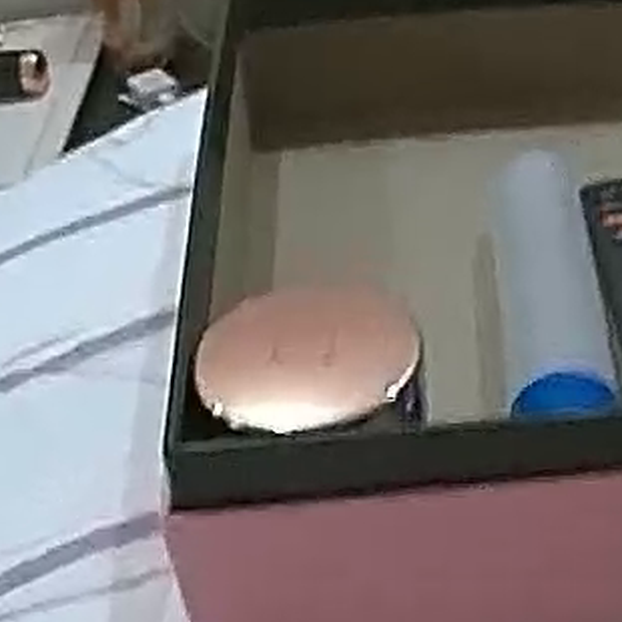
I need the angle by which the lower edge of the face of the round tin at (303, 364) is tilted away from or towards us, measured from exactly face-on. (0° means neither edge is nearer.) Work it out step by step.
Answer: Normal (right, down, forward): (-0.13, -0.80, -0.59)
Result: Towards us by 51 degrees
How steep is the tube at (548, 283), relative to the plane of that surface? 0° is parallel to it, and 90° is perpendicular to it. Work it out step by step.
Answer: Ends: upper (529, 150); lower (565, 415)
Axis, lower to upper (right, down, forward): (0.07, -0.60, 0.80)
Other normal: (-0.13, -0.80, -0.59)
Result: 0 degrees
